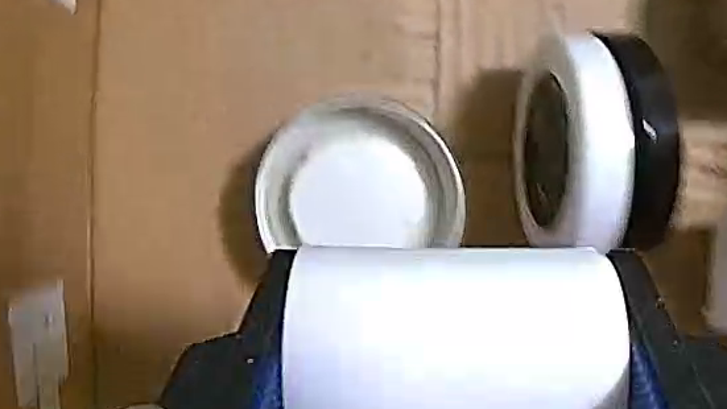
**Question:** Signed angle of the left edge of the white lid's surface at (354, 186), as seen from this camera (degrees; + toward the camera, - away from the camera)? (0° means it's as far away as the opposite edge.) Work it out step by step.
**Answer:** Normal (right, down, forward): [0.14, 0.04, -0.99]
Result: 7

